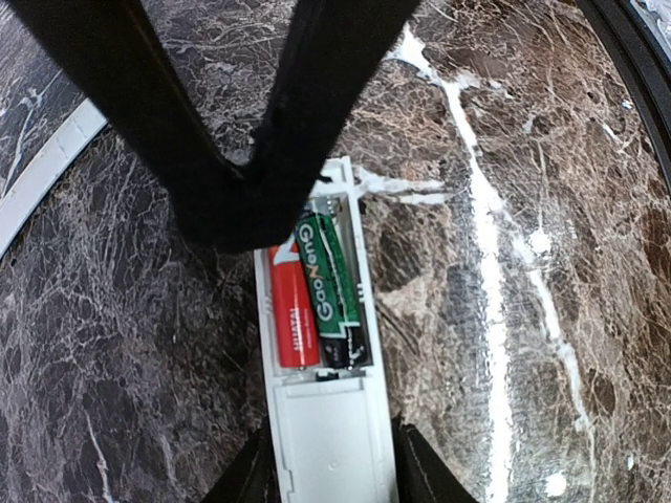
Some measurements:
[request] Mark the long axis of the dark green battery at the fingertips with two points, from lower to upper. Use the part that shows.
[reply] 348,368 and 312,201
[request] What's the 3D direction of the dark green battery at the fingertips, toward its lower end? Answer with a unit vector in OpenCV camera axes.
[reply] [0.21, 0.95, -0.24]
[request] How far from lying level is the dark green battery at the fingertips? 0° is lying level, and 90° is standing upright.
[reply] 2 deg.
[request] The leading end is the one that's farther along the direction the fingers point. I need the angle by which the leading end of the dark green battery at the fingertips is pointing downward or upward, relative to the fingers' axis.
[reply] 52 deg up.
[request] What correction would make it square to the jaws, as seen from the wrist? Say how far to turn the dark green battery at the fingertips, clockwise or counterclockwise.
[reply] Turn it 14 deg CW.
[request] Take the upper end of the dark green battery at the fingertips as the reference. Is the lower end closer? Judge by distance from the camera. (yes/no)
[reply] Yes.
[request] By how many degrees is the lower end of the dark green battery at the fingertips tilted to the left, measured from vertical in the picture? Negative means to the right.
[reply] -12
